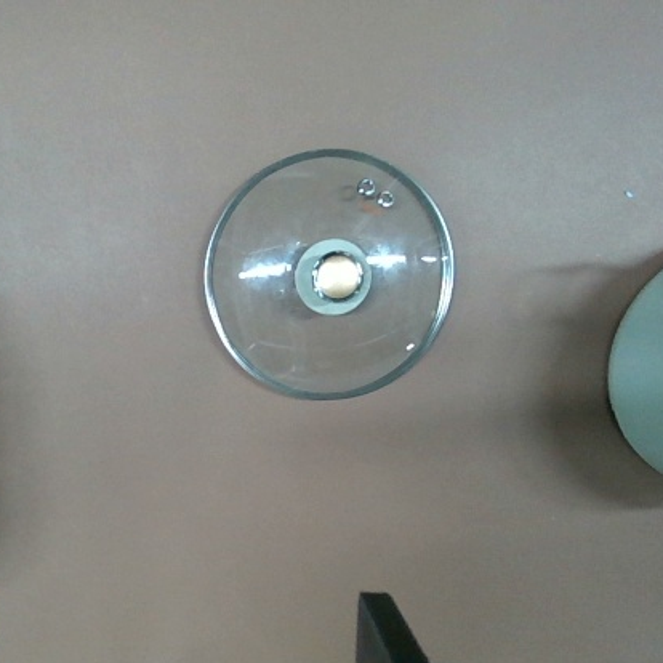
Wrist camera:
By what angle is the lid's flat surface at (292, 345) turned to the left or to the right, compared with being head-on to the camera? Right by 6°
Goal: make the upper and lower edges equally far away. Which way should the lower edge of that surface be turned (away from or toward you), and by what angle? Turn it toward me by 7°
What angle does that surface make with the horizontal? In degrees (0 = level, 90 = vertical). 0°
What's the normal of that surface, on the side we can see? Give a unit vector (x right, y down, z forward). [0.16, 0.09, -0.98]
